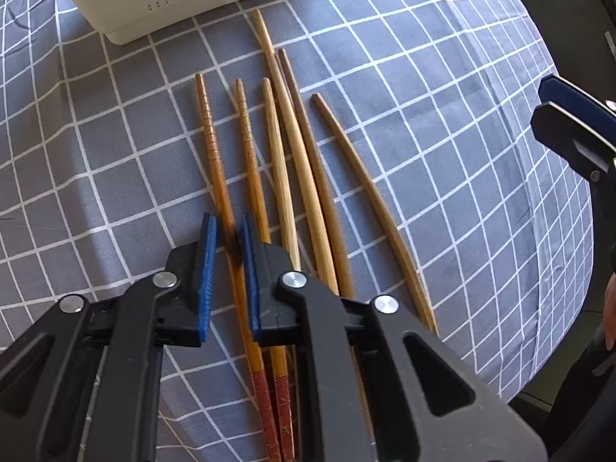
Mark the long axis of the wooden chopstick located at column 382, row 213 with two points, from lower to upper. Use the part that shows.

column 433, row 337 and column 315, row 94

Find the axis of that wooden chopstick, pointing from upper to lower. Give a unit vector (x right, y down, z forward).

(0.47, 0.87, 0.16)

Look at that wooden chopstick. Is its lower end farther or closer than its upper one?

farther

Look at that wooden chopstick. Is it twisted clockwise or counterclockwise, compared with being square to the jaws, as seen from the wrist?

CCW

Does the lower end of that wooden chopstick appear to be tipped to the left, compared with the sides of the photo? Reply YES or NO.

NO

